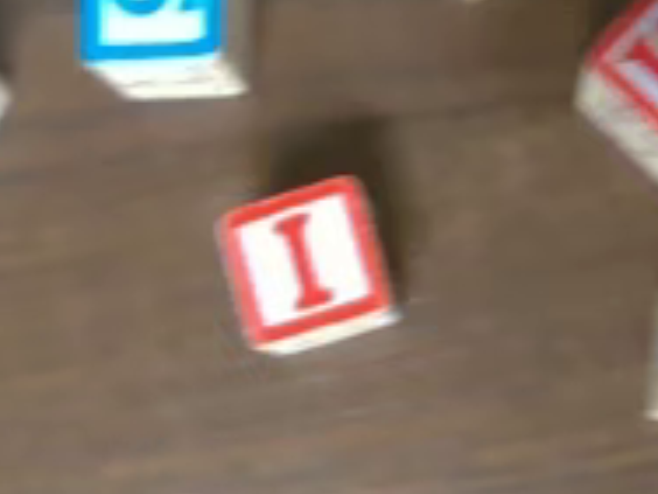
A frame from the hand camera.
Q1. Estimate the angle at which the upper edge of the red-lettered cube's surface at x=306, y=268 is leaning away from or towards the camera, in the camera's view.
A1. Away by 7°

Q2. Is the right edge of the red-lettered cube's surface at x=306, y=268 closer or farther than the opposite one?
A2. Closer

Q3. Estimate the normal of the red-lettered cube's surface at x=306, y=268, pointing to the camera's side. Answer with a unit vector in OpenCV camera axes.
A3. x=-0.15, y=-0.13, z=-0.98

